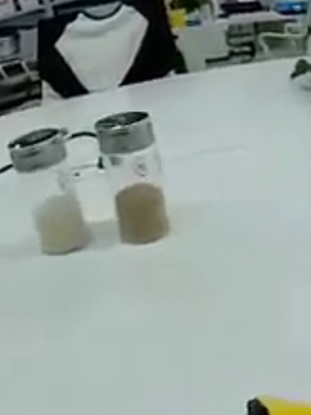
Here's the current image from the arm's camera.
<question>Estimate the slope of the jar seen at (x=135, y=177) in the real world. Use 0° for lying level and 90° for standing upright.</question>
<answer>87°</answer>
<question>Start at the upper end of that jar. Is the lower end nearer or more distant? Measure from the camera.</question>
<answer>more distant</answer>
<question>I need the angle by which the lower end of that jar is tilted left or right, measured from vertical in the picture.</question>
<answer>11° right</answer>
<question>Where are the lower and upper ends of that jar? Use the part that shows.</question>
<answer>(x=147, y=242) and (x=121, y=113)</answer>
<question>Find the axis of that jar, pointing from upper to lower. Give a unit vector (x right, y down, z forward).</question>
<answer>[0.15, 0.88, 0.44]</answer>
